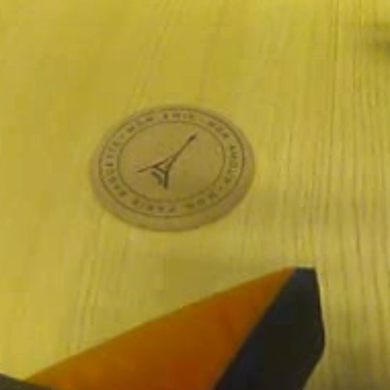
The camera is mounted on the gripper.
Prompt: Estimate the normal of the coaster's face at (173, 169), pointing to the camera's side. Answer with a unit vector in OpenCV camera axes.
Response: x=-0.17, y=-0.52, z=-0.83

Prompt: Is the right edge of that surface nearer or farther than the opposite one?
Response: Nearer.

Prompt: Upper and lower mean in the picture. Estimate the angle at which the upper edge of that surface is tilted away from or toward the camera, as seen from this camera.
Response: Away from the camera by 35°.

